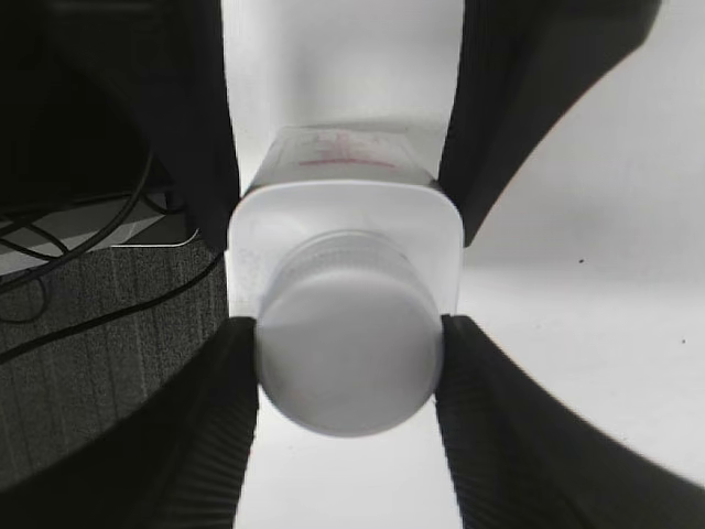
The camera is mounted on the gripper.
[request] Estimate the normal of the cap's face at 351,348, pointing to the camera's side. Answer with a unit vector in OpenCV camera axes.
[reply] x=0.02, y=0.34, z=-0.94
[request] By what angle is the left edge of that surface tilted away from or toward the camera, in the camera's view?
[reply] Toward by 1°
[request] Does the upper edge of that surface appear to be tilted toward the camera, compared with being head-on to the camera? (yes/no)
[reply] Yes
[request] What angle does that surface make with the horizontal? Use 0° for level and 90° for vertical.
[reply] 3°
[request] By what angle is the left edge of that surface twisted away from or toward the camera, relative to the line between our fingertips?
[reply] 0°
